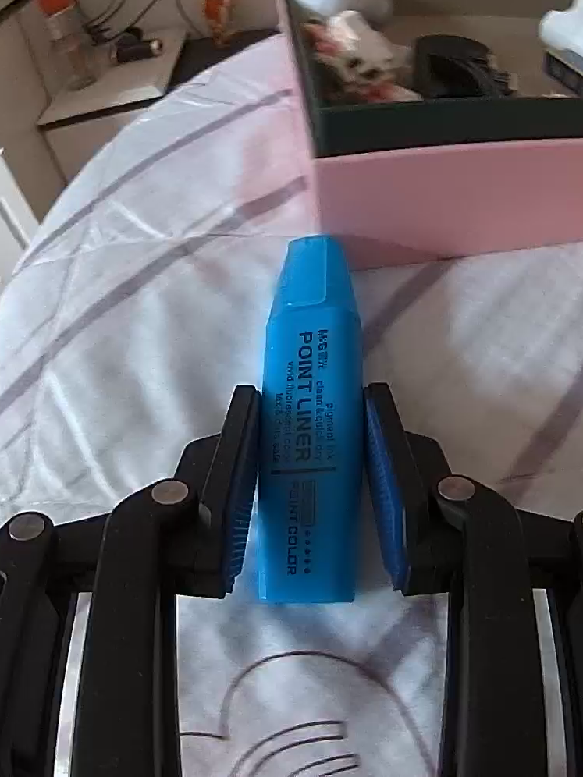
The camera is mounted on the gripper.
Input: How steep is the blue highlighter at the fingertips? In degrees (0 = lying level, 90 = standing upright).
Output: 9 degrees
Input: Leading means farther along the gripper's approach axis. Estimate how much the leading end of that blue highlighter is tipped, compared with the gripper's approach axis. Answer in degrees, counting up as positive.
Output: 42
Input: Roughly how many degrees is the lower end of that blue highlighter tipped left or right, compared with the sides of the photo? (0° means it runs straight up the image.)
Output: 1 degree left
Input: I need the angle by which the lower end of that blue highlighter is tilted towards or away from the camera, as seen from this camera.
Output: 18 degrees towards
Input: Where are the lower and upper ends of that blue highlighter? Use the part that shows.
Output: 306,604 and 314,235
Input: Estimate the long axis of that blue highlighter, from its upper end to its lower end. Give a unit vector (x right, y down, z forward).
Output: [-0.04, 0.95, -0.32]
